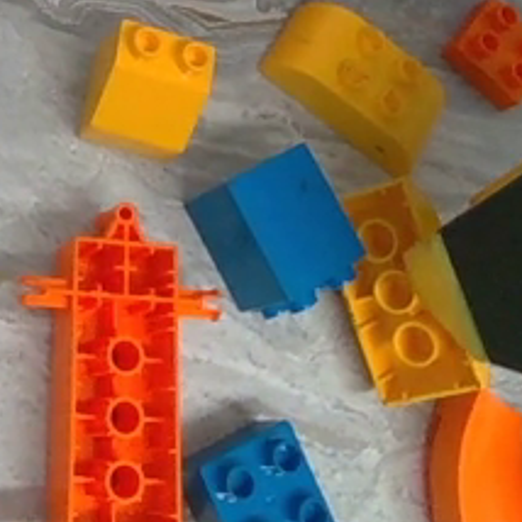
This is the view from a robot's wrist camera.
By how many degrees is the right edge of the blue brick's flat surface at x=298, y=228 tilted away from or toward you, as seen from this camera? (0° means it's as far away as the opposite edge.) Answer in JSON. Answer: {"direction": "away", "degrees": 29}
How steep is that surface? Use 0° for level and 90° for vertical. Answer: 2 degrees
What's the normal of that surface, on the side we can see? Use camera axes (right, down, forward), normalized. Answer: [0.44, -0.15, -0.89]
